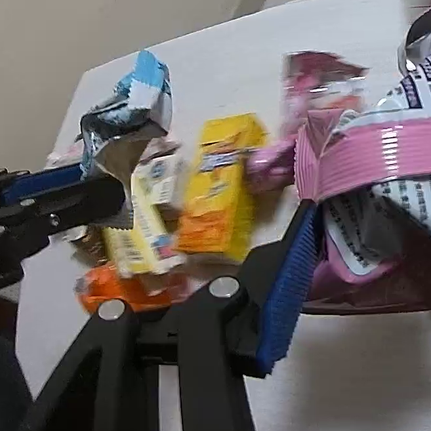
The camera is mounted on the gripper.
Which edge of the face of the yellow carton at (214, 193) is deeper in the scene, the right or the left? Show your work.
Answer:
Normal (right, down, forward): (-0.56, -0.38, -0.74)
Result: Left
